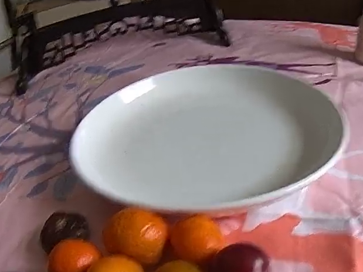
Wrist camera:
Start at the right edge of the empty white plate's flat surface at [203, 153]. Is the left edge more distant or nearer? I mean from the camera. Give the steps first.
Normal (right, down, forward): [-0.13, -0.83, -0.54]
Result: More distant

